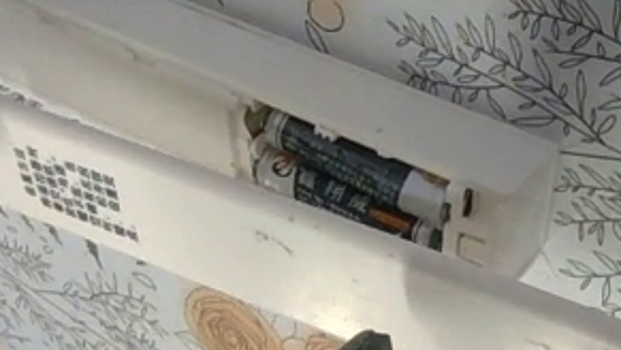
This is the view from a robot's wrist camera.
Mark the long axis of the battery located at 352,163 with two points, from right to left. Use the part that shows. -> 451,209 and 248,116
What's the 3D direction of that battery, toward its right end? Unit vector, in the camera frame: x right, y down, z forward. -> (0.77, 0.37, -0.52)
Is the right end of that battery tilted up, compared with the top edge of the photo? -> nope
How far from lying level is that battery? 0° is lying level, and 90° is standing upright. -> 2°
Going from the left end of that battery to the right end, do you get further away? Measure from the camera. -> nope
